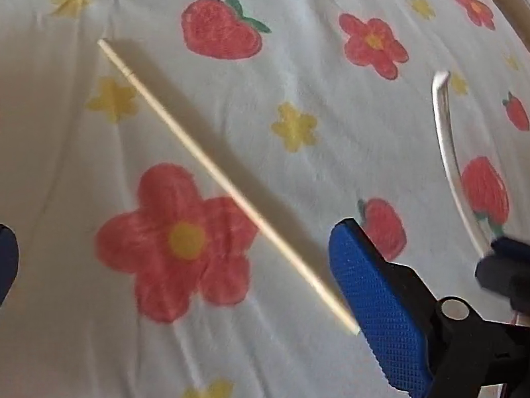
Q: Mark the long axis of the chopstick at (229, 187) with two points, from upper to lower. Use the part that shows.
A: (99, 40) and (360, 332)
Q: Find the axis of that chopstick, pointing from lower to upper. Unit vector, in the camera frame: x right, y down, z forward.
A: [-0.67, -0.74, 0.01]
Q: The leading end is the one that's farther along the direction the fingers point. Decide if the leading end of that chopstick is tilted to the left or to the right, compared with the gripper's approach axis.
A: Left.
